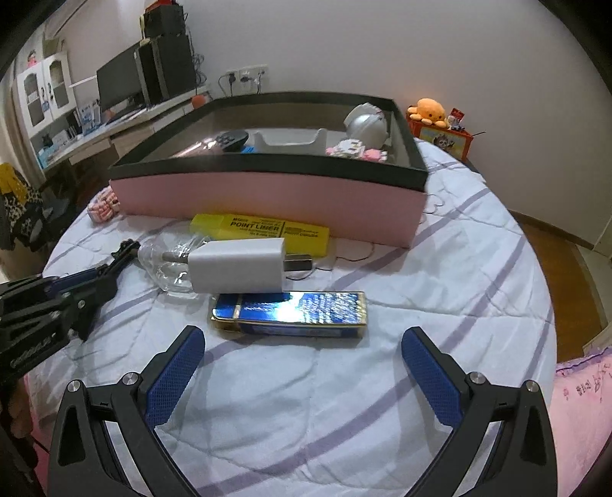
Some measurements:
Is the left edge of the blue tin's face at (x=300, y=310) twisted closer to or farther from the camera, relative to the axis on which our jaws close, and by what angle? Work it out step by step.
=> Normal (right, down, forward): x=-0.04, y=-0.67, z=-0.74
Line between the fingertips: x=1.00, y=0.00, z=0.02
Result: 3 deg farther.
